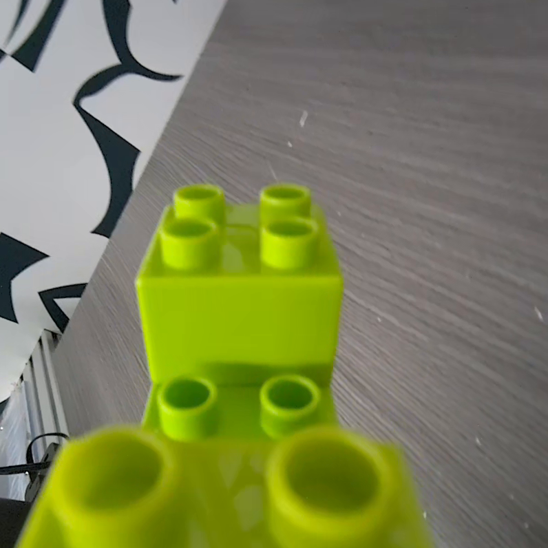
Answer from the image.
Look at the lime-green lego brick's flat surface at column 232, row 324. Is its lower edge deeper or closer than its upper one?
deeper
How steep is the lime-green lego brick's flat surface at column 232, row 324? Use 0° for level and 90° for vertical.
68°
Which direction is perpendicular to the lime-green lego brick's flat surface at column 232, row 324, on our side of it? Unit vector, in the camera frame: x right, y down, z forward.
(0.06, 0.34, -0.94)
